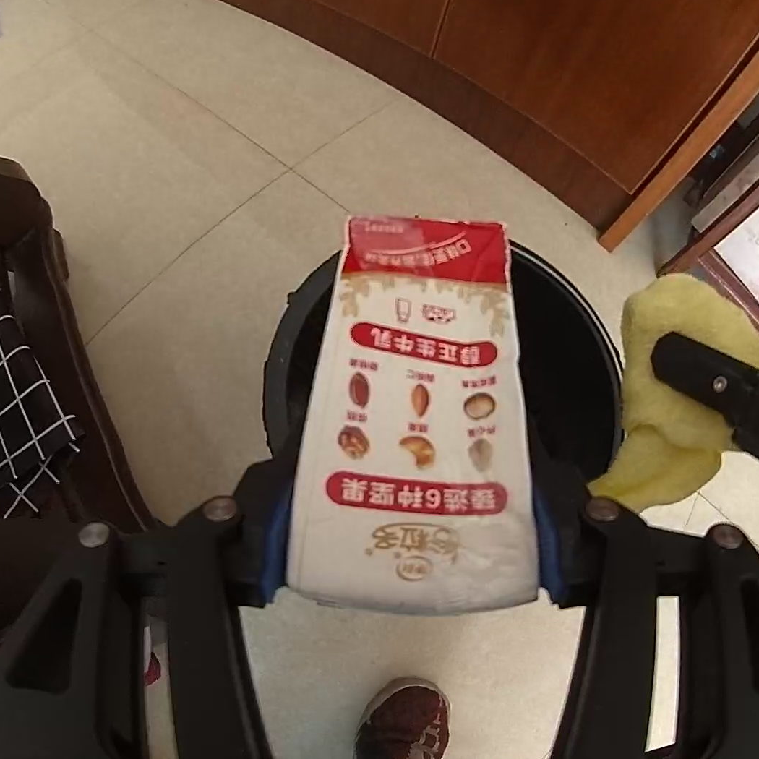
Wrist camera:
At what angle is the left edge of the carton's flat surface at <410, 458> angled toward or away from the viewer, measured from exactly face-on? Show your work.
Normal (right, down, forward): x=0.03, y=-0.51, z=-0.86
Result: toward by 5°

